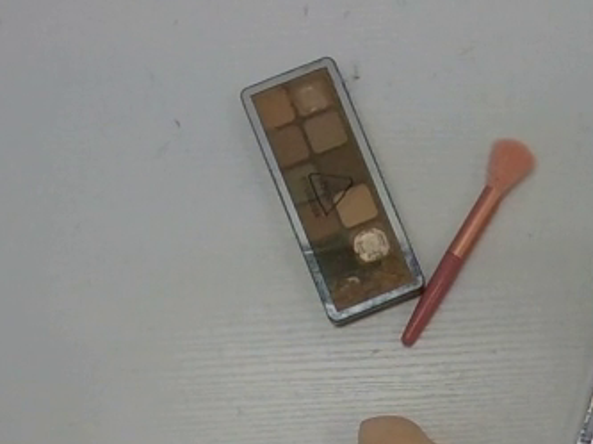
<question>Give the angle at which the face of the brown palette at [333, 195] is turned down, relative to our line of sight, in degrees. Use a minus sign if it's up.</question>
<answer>-21</answer>
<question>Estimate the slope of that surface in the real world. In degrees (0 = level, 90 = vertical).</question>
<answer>0 deg</answer>
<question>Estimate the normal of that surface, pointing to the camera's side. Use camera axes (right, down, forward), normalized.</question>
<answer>(-0.17, -0.33, -0.93)</answer>
